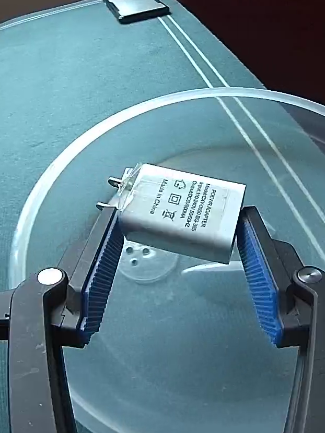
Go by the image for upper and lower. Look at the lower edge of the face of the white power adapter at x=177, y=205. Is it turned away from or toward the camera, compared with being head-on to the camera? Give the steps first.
Normal (right, down, forward): (-0.15, -0.38, -0.91)
Result: toward
